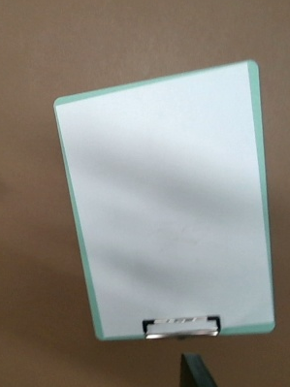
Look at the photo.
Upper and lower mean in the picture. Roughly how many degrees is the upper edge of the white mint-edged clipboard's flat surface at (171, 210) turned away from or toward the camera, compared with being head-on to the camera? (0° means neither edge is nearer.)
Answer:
12 deg toward.
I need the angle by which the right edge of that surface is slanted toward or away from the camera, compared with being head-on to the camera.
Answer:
1 deg toward.
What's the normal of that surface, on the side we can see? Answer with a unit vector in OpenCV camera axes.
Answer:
(-0.08, 0.16, -0.98)
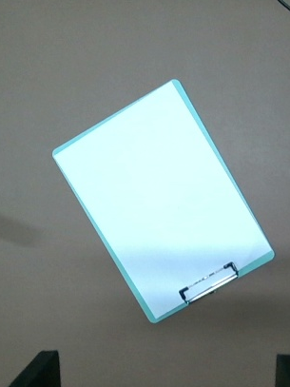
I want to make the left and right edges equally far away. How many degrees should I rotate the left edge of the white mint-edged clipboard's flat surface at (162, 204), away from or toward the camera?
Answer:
Turn it 7 deg toward the camera.
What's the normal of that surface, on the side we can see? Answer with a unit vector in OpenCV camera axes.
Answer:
(-0.16, -0.01, -0.99)
